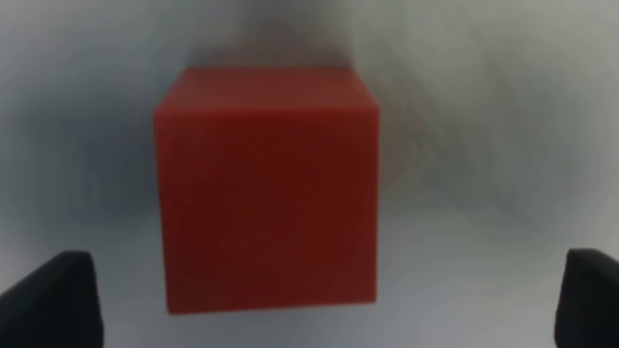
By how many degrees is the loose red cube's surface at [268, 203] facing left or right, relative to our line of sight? 2° right
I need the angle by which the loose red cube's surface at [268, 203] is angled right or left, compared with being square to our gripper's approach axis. 6° right
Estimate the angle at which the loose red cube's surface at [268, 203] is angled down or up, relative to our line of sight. 20° down
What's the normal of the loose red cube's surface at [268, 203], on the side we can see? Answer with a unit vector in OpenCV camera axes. x=0.10, y=0.30, z=-0.95
